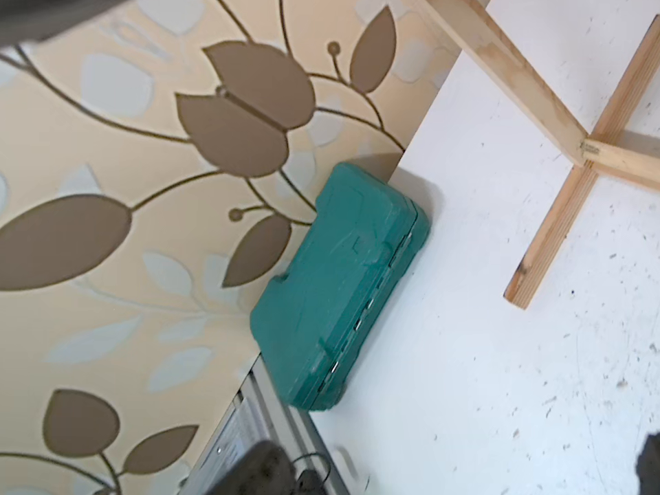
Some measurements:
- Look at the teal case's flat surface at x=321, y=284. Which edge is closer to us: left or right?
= the right edge
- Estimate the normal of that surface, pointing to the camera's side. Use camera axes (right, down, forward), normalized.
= (-0.78, -0.35, -0.52)
